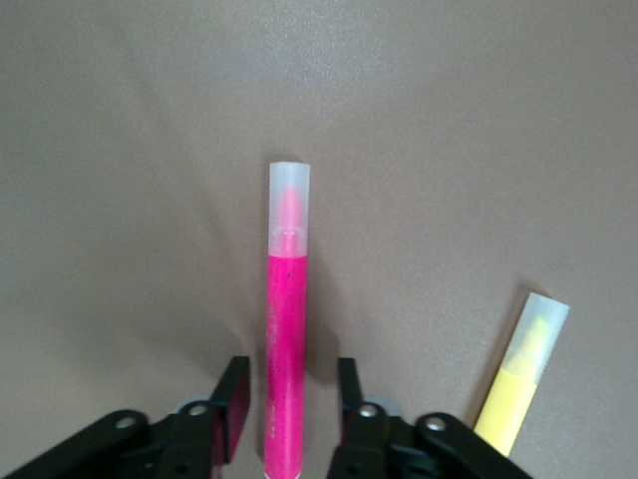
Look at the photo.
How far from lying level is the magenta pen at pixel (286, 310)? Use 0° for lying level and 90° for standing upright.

2°

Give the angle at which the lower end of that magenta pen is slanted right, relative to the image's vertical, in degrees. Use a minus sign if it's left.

-1

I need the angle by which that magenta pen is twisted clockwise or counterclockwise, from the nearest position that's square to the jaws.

clockwise by 3°

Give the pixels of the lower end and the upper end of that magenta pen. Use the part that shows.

(282, 478) and (289, 162)

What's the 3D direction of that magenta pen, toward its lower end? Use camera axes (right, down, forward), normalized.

(-0.03, 1.00, 0.07)

